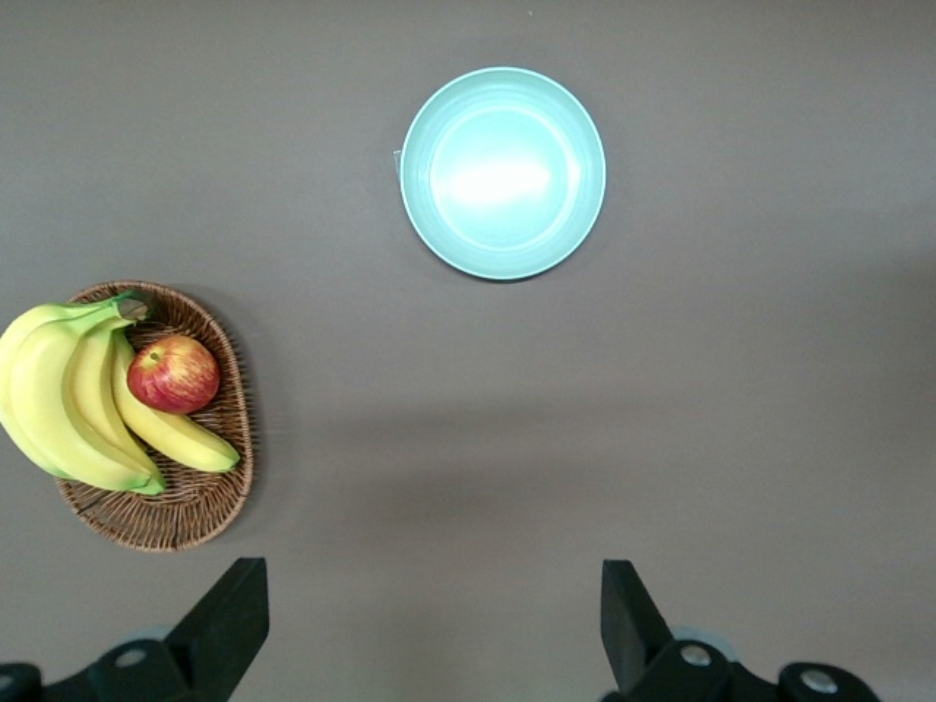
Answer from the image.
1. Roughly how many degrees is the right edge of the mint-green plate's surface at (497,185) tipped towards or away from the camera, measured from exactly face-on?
away by 4°
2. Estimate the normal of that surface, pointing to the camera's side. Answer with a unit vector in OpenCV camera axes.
(0.02, 0.12, -0.99)
